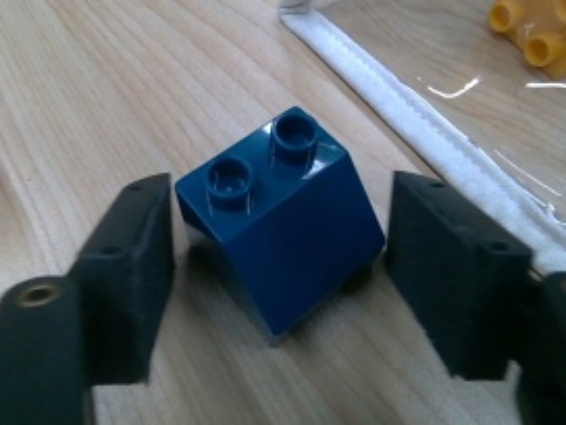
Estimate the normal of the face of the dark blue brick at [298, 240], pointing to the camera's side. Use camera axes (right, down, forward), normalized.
x=0.52, y=0.22, z=-0.82
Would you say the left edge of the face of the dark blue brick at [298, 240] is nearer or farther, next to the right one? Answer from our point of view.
Nearer.
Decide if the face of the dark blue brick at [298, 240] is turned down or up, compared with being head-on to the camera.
Down.
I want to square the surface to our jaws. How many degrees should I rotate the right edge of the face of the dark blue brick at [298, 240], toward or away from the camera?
Turn it toward the camera by 26 degrees.
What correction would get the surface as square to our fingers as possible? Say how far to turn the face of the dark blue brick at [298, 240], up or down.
Turn it down by 8 degrees.
